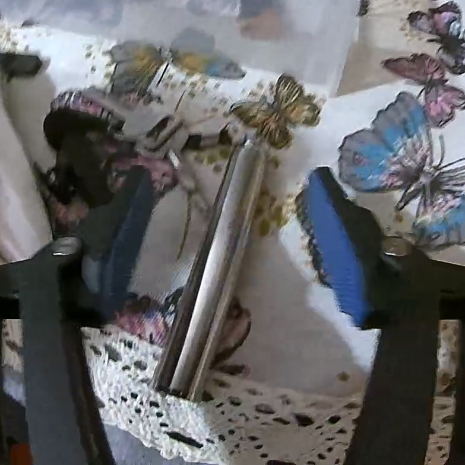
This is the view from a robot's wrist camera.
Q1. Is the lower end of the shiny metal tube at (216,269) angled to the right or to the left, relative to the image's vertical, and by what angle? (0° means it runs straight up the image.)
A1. 16° left

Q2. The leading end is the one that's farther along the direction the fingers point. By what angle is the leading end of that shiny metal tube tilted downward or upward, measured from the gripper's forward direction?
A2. 27° up

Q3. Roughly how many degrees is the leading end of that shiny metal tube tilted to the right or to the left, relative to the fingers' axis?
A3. 15° right

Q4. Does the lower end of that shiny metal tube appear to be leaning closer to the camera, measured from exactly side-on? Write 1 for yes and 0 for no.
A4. 1

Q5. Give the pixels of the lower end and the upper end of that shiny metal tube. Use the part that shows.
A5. (177,397) and (252,137)

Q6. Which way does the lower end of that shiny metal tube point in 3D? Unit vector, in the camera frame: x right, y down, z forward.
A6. [-0.23, 0.88, -0.42]

